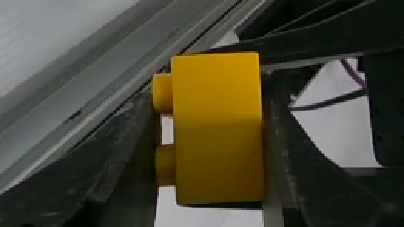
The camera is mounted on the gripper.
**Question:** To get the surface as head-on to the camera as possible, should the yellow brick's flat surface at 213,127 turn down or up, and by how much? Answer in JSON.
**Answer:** {"turn": "up", "degrees": 5}

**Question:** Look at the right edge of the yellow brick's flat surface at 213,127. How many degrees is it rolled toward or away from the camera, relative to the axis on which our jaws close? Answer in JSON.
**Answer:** {"direction": "away", "degrees": 4}

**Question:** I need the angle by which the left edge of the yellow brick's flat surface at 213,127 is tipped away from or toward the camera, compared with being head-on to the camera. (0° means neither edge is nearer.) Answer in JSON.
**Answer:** {"direction": "toward", "degrees": 2}

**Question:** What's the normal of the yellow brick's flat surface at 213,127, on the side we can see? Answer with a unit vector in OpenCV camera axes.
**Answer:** [0.02, 0.06, -1.00]

